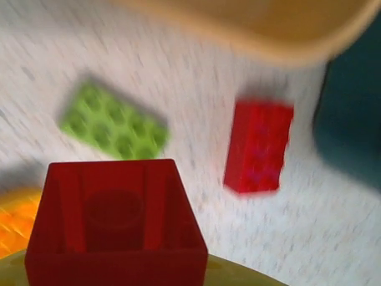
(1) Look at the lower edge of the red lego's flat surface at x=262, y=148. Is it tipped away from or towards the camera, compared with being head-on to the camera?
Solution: away
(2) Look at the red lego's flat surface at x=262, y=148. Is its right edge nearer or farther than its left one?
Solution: farther
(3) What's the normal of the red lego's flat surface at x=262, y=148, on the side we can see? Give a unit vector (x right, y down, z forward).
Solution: (0.34, 0.25, -0.91)
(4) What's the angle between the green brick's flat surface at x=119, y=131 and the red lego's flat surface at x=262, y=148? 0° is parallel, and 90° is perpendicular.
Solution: 7 deg
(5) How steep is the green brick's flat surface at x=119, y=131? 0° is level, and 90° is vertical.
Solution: 2 deg
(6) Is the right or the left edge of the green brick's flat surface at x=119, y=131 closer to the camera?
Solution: left
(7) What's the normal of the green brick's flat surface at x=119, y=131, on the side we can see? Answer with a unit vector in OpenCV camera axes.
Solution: (0.46, 0.25, -0.85)
